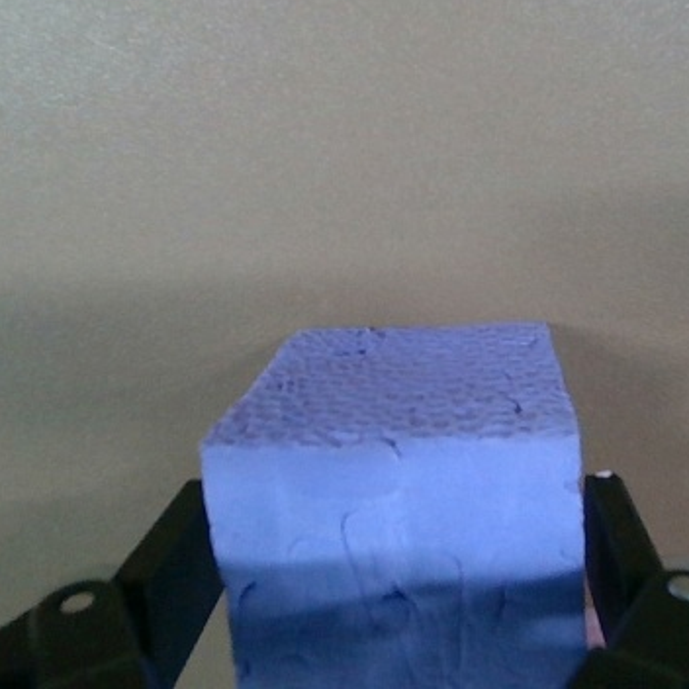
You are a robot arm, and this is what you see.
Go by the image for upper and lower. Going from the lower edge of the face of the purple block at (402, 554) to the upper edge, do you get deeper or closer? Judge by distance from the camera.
closer
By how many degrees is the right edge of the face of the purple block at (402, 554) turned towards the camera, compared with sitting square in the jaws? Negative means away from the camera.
1
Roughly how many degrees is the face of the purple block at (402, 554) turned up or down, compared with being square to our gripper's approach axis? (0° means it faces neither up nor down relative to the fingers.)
down by 2°
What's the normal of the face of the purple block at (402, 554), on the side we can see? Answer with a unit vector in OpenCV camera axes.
[-0.16, 0.30, -0.94]
